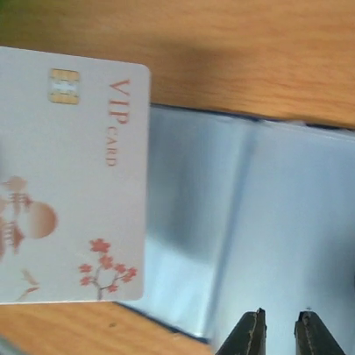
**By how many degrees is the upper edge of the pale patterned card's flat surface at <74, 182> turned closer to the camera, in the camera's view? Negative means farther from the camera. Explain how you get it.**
Normal (right, down, forward): x=0.00, y=-0.03, z=-1.00
Result: -1

